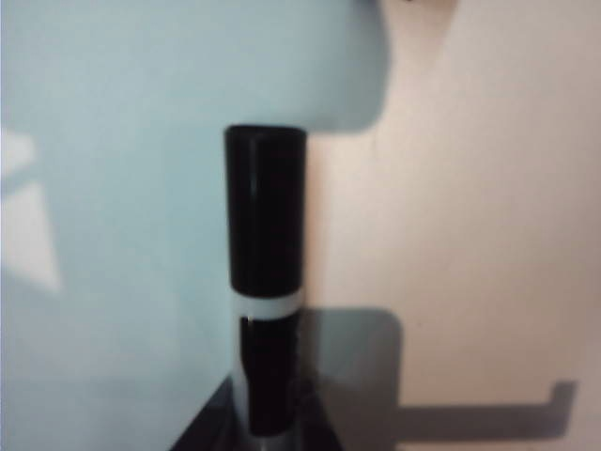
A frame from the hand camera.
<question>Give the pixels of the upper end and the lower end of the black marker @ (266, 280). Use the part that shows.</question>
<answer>(268, 126) and (263, 450)</answer>
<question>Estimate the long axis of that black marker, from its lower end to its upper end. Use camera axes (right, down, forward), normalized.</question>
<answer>x=0.04, y=-0.96, z=-0.26</answer>
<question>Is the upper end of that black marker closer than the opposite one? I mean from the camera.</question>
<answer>Yes</answer>
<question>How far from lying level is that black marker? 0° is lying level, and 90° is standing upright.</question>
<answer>3°</answer>
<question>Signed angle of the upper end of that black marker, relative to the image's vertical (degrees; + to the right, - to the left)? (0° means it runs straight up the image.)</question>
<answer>1</answer>
